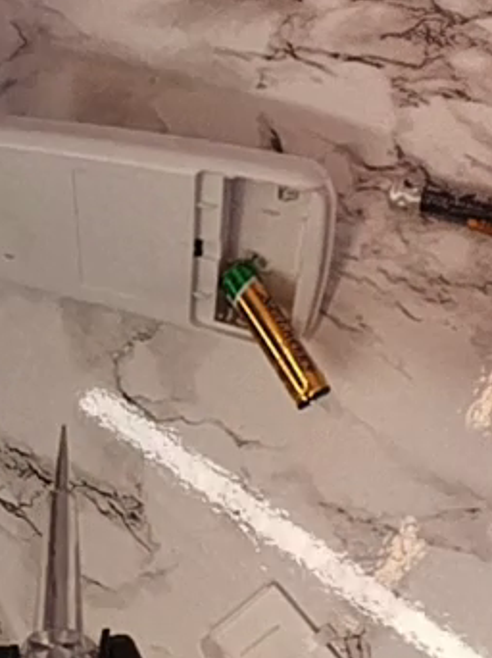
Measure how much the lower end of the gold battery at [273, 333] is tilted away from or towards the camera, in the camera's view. 2° towards
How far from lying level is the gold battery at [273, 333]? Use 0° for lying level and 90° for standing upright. 10°
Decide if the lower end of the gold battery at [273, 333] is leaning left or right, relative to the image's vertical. Right
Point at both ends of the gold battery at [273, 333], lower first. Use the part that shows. [315, 399] and [229, 267]
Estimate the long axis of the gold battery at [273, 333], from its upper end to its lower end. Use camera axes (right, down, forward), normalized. x=0.55, y=0.83, z=-0.06
